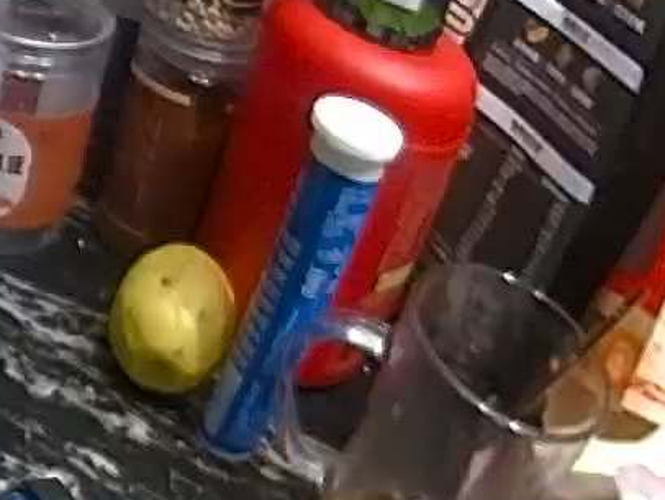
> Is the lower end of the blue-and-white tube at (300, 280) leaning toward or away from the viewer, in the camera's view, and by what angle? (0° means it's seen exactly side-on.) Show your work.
Ends: lower (217, 452); upper (368, 103)
Axis, upper to lower (right, down, forward): x=-0.37, y=0.80, z=0.47
Result: away by 31 degrees
